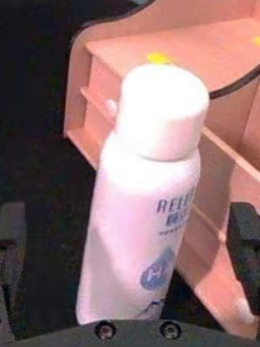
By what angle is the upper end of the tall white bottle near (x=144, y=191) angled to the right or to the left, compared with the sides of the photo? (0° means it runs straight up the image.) 10° right
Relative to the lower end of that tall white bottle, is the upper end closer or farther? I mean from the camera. closer
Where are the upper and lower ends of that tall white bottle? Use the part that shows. (x=166, y=64) and (x=118, y=334)
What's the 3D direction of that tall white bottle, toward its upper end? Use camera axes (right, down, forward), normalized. (0.13, -0.79, -0.59)
